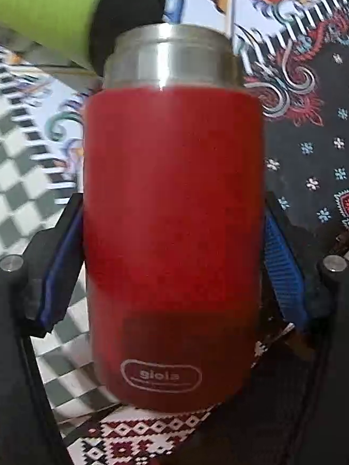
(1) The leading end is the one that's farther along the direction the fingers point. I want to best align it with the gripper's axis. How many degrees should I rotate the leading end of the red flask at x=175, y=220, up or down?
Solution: turn it 66 degrees down
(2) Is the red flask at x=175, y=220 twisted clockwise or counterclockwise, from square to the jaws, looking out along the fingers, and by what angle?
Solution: 0 degrees
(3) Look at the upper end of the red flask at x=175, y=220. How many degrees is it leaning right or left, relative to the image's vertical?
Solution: 0 degrees
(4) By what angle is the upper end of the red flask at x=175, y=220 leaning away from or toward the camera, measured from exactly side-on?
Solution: 14 degrees toward the camera
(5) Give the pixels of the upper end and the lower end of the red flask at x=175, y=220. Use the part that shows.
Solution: x=175, y=24 and x=175, y=412
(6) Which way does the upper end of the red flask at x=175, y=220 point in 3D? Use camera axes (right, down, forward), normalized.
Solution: (0.00, -0.98, -0.20)
